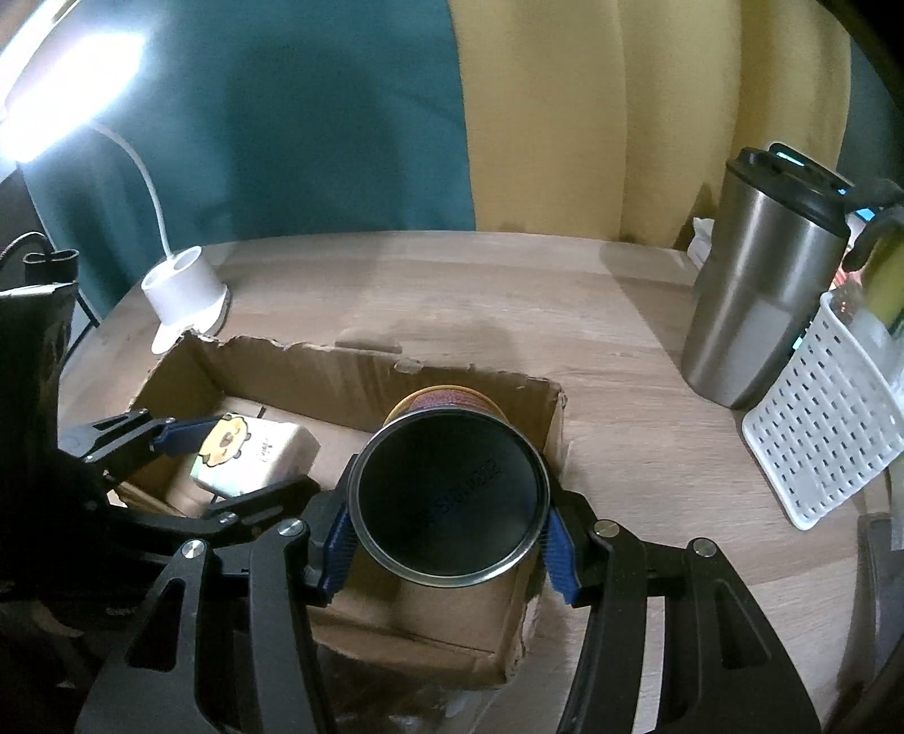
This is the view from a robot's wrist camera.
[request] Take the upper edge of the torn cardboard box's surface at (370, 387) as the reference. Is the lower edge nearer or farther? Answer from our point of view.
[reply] Farther
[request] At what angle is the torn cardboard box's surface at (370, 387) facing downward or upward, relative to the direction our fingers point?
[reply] Downward by 29 degrees
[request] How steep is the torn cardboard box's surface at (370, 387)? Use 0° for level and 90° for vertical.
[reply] 83 degrees
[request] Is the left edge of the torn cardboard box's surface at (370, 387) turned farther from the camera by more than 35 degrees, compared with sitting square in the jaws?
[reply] No
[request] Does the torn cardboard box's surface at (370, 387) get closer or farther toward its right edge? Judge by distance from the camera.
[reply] Closer
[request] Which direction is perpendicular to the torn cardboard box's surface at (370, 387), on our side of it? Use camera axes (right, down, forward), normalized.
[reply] [-0.30, 0.65, -0.70]
